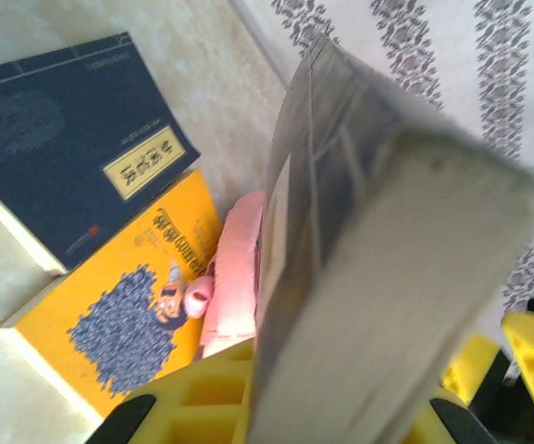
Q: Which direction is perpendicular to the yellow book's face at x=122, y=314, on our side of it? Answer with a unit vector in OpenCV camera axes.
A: (0.86, -0.08, -0.50)
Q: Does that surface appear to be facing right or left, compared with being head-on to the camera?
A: right
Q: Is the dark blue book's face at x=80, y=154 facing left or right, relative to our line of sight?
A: right
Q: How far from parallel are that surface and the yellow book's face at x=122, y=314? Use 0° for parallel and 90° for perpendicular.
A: 6°
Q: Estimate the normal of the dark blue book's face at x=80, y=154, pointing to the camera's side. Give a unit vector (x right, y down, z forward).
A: (0.83, -0.18, -0.52)
